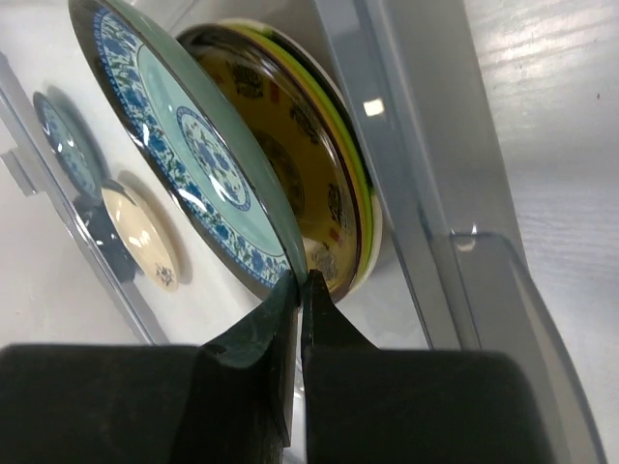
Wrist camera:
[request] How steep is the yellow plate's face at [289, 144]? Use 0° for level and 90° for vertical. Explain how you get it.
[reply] Normal (right, down, forward): [-0.66, 0.47, -0.59]
Up: [-0.68, 0.46, -0.57]
Result: 2°
